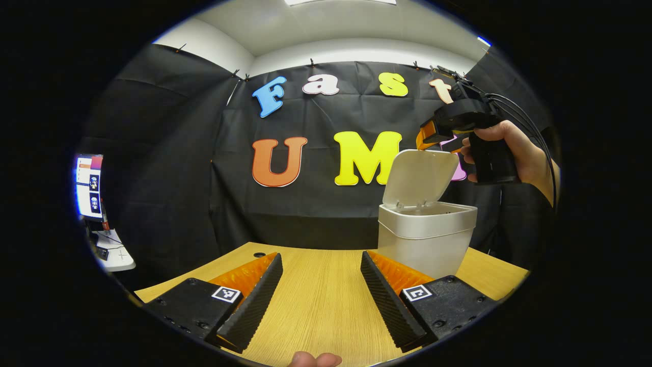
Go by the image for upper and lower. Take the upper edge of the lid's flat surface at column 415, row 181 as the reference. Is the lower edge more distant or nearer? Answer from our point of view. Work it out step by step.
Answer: Normal (right, down, forward): (-0.02, 0.56, -0.83)
Result: More distant
